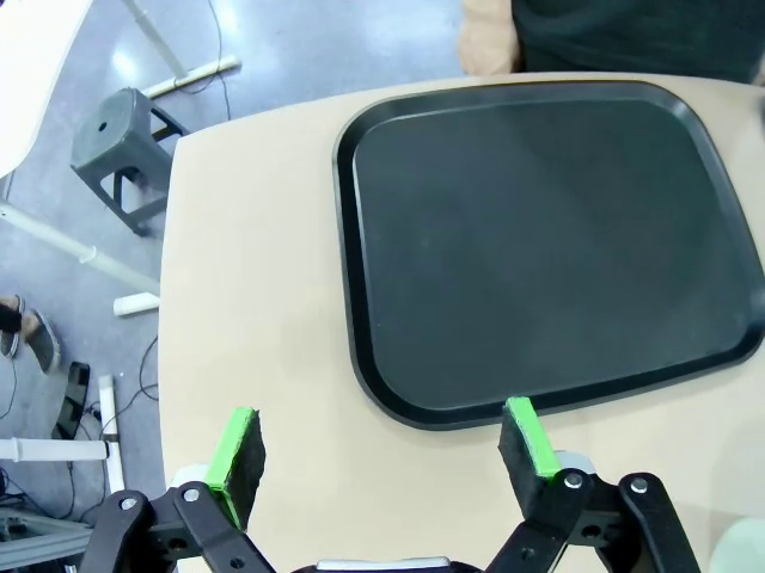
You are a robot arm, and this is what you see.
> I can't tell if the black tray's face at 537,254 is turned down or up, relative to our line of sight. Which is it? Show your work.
Normal (right, down, forward): (-0.11, -0.29, -0.95)
Result: Up
